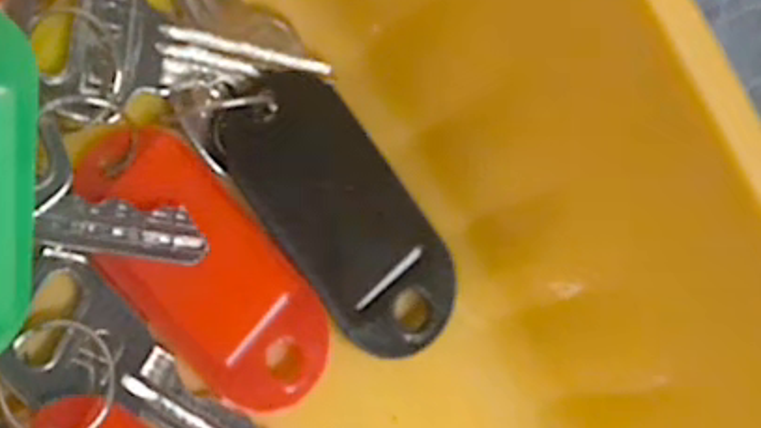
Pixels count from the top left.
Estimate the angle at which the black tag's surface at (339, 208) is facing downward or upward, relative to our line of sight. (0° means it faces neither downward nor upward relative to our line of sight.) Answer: 2° up
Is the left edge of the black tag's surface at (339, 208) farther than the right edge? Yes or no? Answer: no
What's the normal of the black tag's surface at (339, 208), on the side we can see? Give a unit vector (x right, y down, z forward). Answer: [0.39, -0.03, -0.92]
